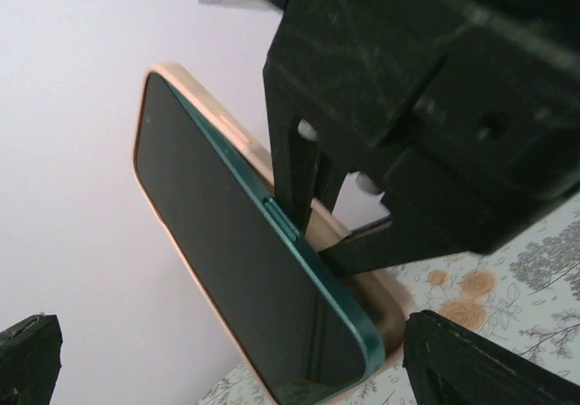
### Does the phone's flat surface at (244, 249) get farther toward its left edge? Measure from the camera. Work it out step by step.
Normal (right, down, forward): (-0.71, 0.26, -0.66)
Result: yes

